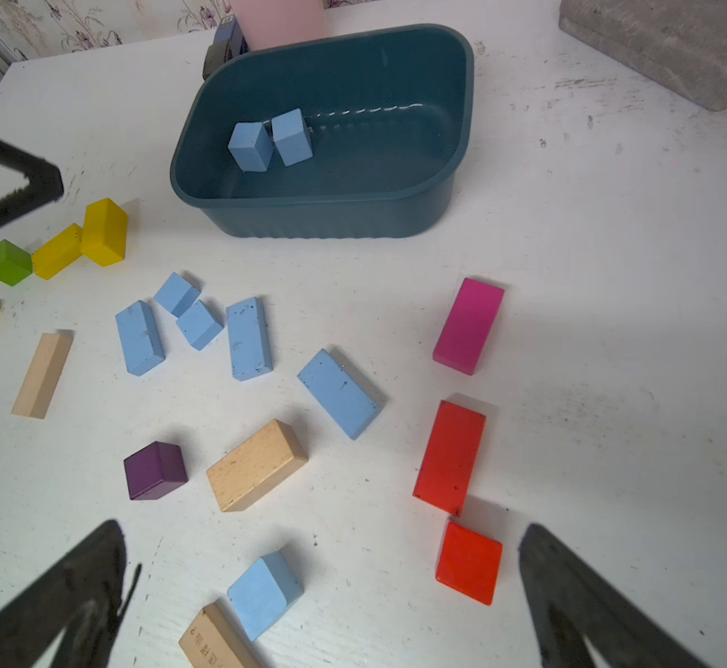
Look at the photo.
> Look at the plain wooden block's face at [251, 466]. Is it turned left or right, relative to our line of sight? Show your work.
Normal (right, down, forward): [-0.16, -0.36, -0.92]
Result: Left
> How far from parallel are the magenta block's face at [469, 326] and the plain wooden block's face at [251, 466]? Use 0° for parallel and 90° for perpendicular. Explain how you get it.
Normal (right, down, forward): [-0.13, -0.35, -0.93]
Other normal: [-0.16, -0.36, -0.92]
Result: 2 degrees
